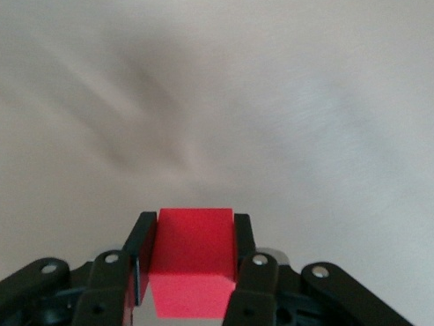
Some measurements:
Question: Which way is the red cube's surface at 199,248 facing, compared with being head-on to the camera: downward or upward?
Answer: up

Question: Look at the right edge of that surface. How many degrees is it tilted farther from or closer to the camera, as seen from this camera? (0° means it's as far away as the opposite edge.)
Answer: closer by 5 deg

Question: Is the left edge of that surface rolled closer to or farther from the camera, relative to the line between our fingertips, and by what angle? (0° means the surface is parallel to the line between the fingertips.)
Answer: farther by 1 deg

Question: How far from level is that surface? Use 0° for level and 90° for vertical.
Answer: 76 deg

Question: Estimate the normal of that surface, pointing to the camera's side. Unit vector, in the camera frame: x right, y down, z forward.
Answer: x=-0.03, y=-0.74, z=-0.67

